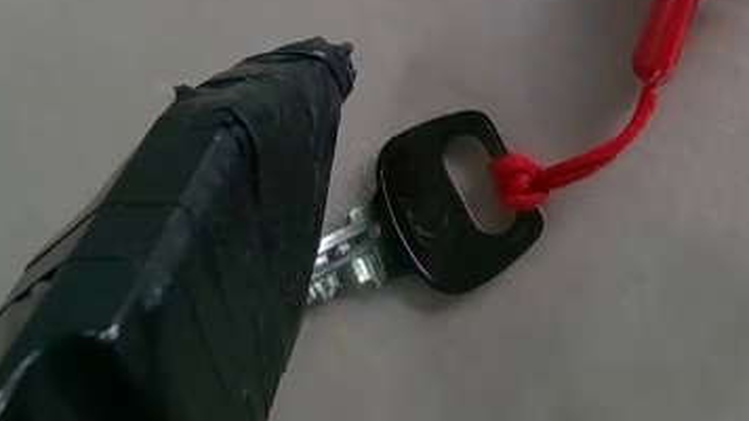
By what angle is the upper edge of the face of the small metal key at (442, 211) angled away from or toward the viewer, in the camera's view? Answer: 2° away from the viewer
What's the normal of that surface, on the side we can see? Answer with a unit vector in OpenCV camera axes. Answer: (-0.18, -0.03, -0.98)
